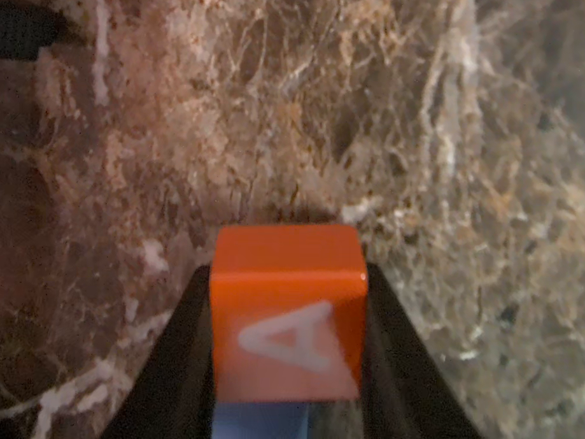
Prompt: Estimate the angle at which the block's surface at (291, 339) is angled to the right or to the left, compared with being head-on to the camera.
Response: To the right by 1 degree.

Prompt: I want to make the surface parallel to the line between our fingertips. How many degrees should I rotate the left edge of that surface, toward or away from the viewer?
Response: Turn it away from the viewer by 1 degree.

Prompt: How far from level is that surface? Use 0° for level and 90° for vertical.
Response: 19 degrees.

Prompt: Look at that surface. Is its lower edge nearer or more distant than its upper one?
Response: More distant.

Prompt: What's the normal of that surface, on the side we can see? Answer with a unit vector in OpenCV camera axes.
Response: x=0.02, y=0.55, z=-0.83

